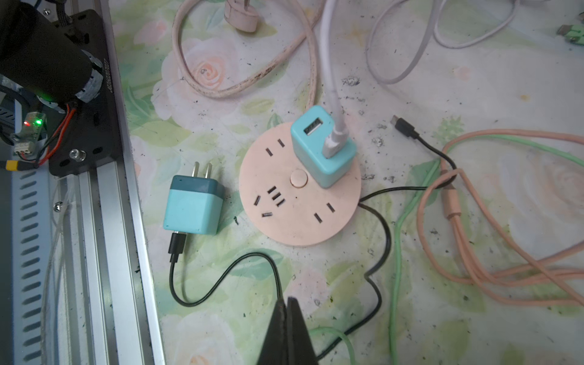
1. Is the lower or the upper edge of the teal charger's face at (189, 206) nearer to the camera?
Lower
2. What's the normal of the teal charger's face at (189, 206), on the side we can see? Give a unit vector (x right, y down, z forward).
[-0.03, -0.25, -0.97]
